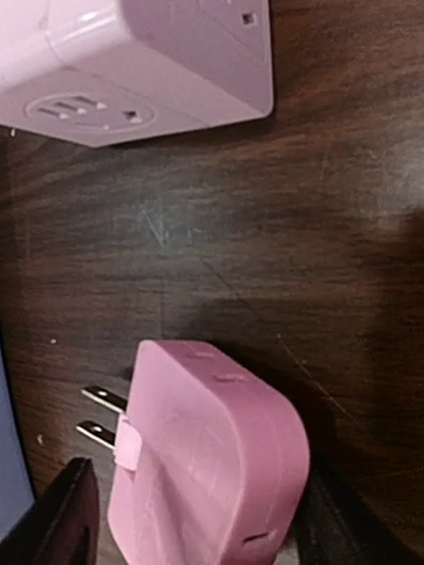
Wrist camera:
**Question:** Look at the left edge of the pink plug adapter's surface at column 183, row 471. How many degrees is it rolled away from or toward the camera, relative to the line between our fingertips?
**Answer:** Away by 55°

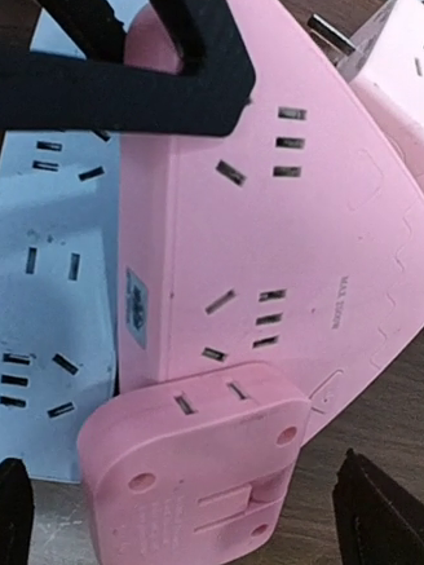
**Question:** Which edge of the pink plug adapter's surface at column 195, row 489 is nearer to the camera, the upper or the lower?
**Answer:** Upper

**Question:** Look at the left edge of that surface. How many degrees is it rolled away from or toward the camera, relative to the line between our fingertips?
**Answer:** Toward by 23°

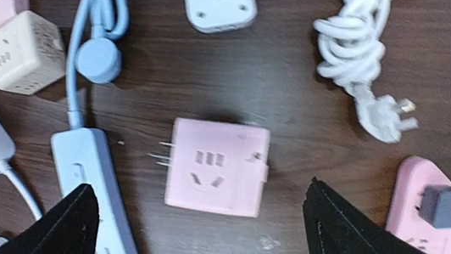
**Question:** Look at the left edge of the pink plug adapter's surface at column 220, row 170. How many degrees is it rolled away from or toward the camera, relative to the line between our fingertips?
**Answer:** Away by 7°

